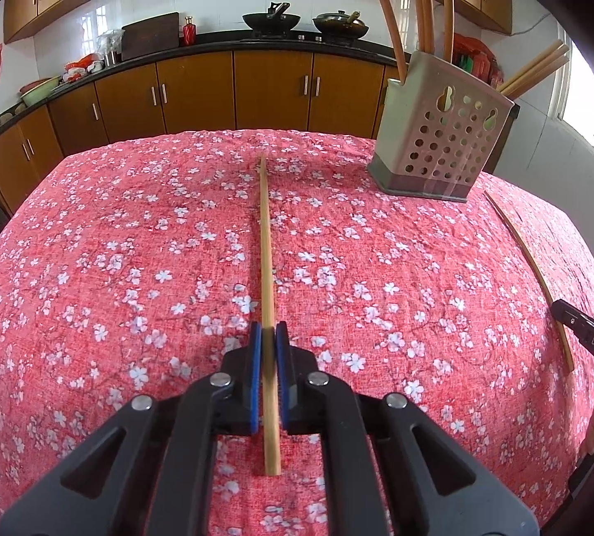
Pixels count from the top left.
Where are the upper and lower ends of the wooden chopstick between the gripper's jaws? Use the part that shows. (263, 154) and (273, 475)
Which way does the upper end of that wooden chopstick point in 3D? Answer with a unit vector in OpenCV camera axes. (-0.10, -0.77, 0.63)
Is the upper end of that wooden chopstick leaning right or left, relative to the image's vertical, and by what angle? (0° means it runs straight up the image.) 2 degrees left
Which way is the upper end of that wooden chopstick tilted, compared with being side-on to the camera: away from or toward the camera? away
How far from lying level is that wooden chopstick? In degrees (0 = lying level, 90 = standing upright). 1 degree
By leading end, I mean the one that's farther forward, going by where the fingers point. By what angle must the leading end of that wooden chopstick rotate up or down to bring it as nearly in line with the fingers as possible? turn it 36 degrees down
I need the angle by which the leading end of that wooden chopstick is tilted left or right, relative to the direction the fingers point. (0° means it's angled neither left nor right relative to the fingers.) 2 degrees left
